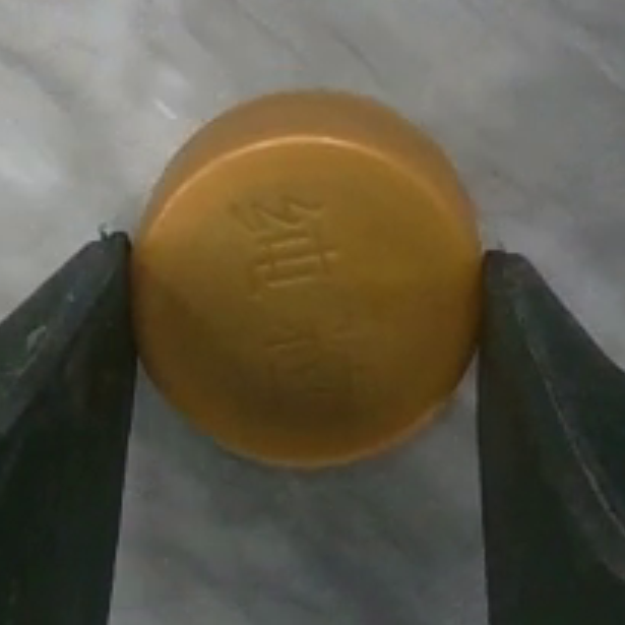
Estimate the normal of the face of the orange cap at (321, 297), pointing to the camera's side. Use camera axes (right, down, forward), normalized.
[-0.04, 0.33, -0.94]
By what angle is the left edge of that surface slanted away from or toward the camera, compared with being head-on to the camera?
2 deg away
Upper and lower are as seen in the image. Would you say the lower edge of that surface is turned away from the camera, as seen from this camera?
yes
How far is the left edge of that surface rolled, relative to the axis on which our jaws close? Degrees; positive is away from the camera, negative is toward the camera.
0
